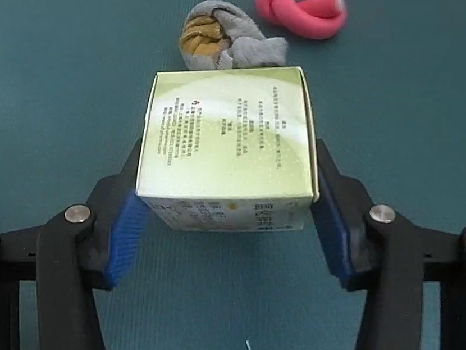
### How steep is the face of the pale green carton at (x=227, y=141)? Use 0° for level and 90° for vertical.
5°

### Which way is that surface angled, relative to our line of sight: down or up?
Up

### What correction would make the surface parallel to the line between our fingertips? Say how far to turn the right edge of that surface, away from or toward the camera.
Turn it away from the camera by 7°

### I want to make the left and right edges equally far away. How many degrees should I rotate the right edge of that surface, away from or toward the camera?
Turn it away from the camera by 7°

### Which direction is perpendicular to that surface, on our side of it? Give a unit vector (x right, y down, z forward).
[-0.10, -0.35, -0.93]

